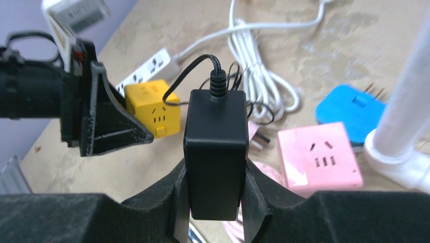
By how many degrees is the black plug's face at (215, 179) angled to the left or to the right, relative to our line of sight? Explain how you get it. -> Normal (right, down, forward): [-0.06, 0.60, -0.80]
Result: 5° to the left.
